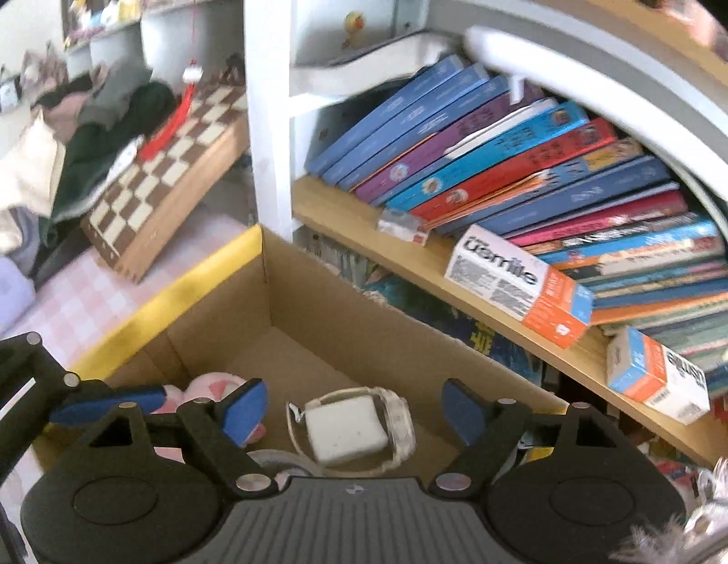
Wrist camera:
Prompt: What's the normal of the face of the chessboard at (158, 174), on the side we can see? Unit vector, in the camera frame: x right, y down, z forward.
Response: [-0.15, -0.38, -0.91]

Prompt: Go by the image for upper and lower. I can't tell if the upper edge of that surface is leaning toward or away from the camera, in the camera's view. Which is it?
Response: Away.

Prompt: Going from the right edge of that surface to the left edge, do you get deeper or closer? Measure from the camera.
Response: Deeper.

